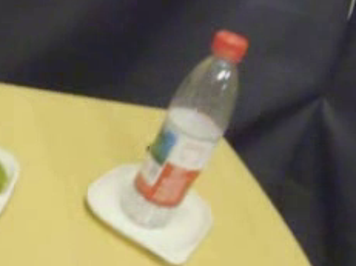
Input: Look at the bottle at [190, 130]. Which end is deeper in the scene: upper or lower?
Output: Lower
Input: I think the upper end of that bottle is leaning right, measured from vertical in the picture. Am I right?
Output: Yep
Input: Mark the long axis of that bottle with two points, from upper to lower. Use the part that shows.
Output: [234, 33] and [134, 223]
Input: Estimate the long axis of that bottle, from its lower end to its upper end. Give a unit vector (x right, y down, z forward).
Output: x=0.42, y=-0.86, z=-0.28
